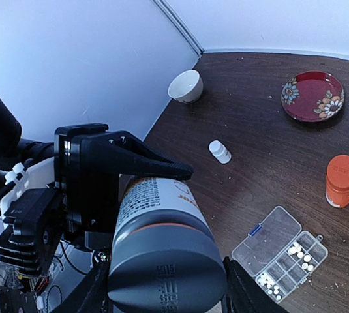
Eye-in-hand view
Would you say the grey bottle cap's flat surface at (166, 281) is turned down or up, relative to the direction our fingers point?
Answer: up
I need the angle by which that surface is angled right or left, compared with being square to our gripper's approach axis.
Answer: 4° right
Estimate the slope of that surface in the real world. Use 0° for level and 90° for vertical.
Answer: 52°
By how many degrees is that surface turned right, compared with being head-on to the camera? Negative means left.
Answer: 4
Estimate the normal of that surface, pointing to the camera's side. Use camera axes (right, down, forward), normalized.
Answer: [0.10, 0.01, -1.00]
